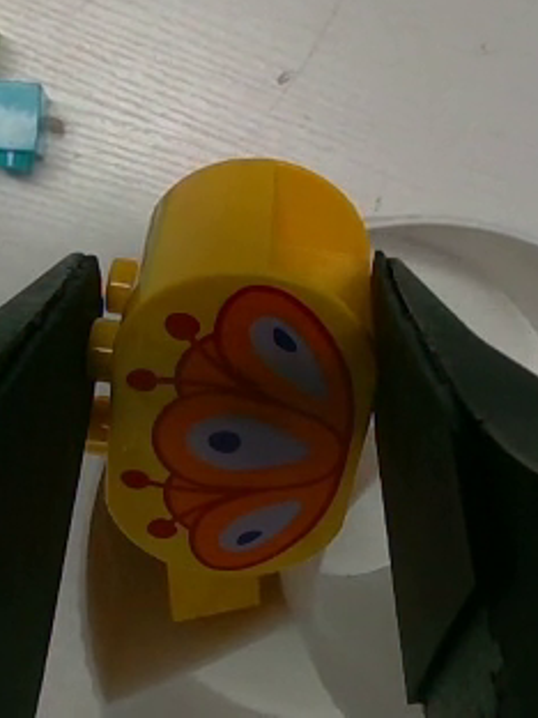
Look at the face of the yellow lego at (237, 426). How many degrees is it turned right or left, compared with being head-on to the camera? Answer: 2 deg left
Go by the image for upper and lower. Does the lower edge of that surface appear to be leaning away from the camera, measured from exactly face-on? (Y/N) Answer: Y
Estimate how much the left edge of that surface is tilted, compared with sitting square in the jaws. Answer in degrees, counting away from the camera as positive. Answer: -1
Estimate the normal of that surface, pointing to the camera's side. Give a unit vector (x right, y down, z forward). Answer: (0.01, 0.55, -0.83)
